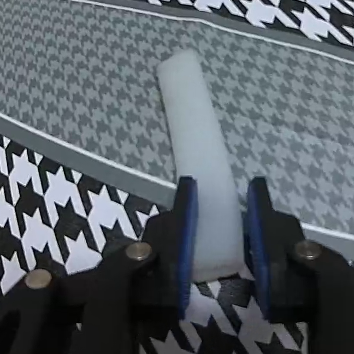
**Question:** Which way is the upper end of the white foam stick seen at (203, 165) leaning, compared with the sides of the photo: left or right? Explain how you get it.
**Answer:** Ends: upper (176, 52); lower (232, 276)
Result: left

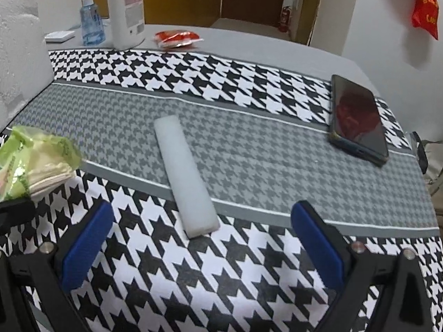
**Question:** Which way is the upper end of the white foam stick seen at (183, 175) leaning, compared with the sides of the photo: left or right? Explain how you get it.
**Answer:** Ends: upper (163, 117); lower (205, 233)
Result: left

